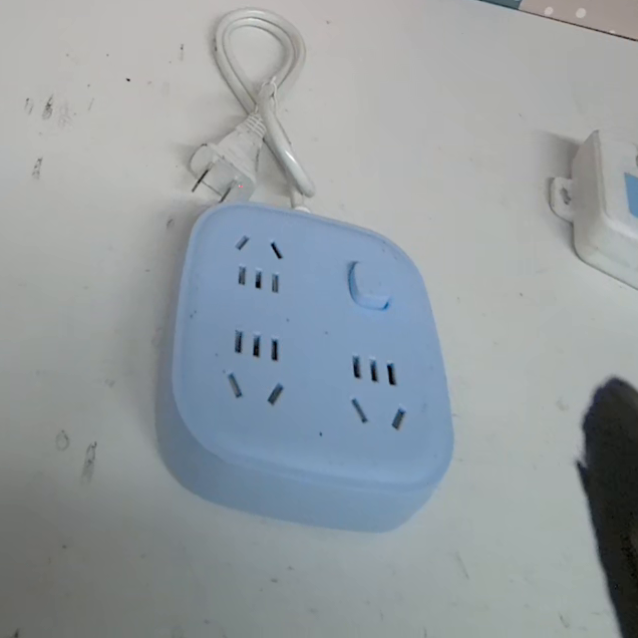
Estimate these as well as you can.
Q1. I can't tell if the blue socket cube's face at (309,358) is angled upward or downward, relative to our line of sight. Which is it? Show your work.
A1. Normal (right, down, forward): [0.32, -0.54, -0.78]
Result: Upward.

